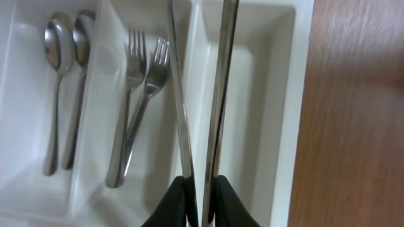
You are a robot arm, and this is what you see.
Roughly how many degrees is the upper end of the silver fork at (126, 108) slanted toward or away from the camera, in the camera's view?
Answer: Toward by 4°
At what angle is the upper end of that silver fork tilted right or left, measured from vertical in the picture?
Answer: Right by 11°
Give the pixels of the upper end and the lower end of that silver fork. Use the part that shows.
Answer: (141, 31) and (111, 187)
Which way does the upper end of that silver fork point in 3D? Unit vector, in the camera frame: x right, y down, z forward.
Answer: x=0.19, y=-0.98, z=-0.01
